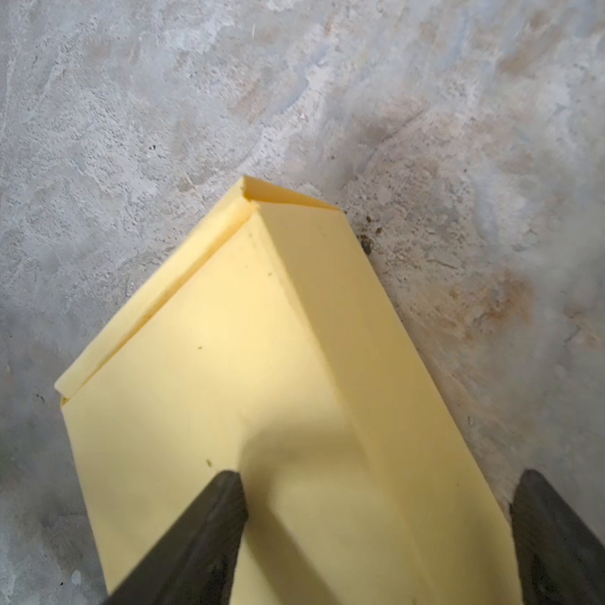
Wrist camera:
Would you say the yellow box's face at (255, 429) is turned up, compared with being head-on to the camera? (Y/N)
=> N
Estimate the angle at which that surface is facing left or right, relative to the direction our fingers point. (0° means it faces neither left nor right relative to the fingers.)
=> 31° left
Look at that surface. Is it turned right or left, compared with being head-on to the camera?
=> left
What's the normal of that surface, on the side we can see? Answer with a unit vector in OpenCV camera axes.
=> x=-0.60, y=0.12, z=-0.79
